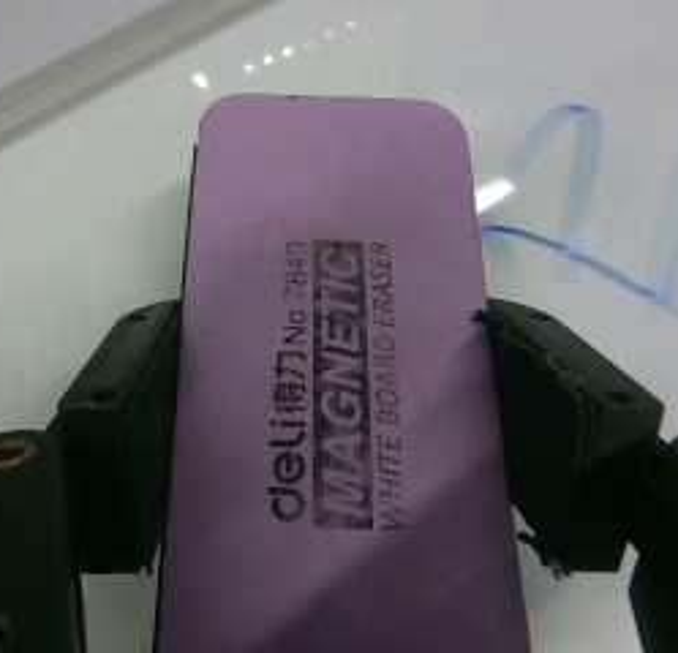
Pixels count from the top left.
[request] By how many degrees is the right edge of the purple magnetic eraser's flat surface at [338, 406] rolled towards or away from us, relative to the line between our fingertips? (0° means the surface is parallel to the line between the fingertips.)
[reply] 0°
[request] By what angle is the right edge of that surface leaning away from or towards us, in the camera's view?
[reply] 6° away
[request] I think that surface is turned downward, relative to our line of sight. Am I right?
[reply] no
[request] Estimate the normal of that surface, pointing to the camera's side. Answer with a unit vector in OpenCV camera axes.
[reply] [0.11, -0.34, -0.94]
